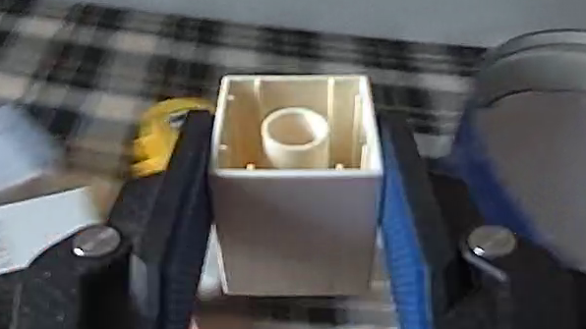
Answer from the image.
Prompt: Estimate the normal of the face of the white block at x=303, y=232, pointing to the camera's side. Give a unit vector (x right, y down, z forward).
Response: x=-0.02, y=0.68, z=-0.73

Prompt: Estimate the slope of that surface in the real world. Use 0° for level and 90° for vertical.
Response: 89 degrees.

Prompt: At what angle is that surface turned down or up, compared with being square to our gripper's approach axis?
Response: Down by 10 degrees.

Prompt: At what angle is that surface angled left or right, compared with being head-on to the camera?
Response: Left by 1 degree.

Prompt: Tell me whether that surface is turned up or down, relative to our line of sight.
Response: Down.

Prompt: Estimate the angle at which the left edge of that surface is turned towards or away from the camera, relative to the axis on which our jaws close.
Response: Away by 2 degrees.

